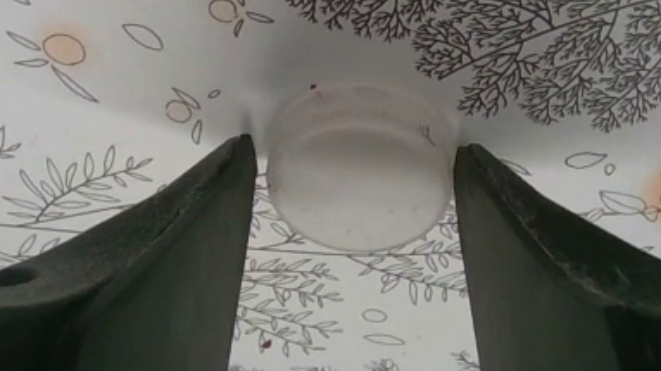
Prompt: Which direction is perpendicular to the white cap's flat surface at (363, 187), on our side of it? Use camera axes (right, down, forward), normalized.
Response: x=-0.04, y=0.64, z=-0.77

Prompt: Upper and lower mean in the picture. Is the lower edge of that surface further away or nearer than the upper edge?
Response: Further away

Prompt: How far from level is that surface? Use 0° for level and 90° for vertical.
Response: 6°

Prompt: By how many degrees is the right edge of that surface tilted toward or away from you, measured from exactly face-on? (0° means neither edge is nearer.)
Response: 0°

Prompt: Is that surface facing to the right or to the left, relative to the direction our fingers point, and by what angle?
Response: 0°

